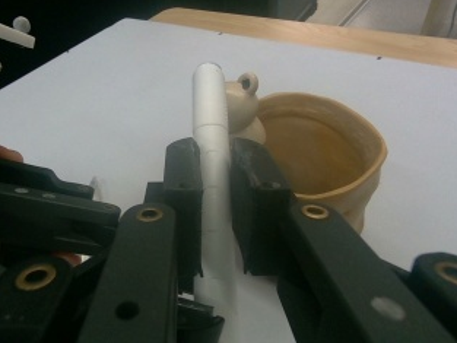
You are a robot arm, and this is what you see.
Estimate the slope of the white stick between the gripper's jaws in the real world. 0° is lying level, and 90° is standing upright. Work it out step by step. Ends: lower 220,342; upper 210,63
Axis, upper to lower (right, down, forward): (0.05, 0.90, -0.44)
Up: (-0.09, -0.68, -0.73)
Result: 18 degrees
